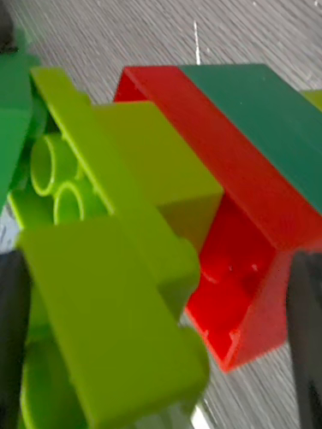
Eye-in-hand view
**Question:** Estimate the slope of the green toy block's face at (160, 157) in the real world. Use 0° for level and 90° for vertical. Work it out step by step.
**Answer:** Normal (right, down, forward): x=0.28, y=-0.74, z=-0.61
Up: x=-0.79, y=0.15, z=-0.59
Result: 89 degrees

